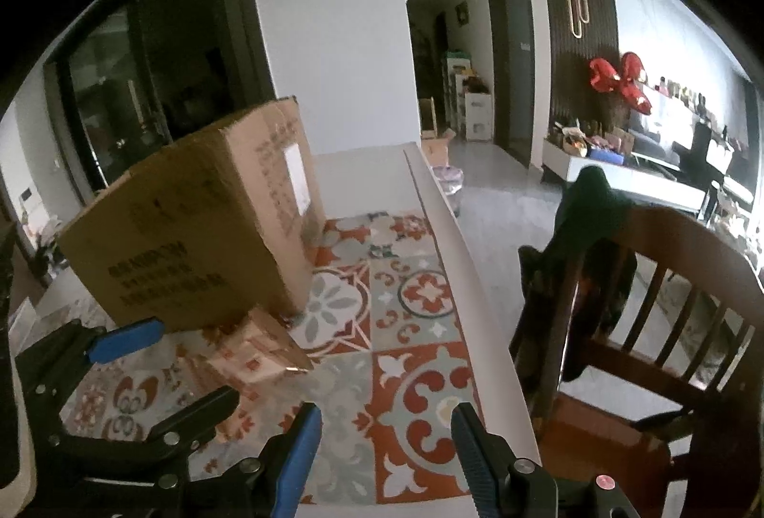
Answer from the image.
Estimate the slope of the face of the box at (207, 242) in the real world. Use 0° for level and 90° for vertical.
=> 88°.
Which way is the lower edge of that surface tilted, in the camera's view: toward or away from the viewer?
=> Away from the viewer.
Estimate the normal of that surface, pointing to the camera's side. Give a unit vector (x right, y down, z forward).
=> x=0.01, y=0.62, z=-0.78
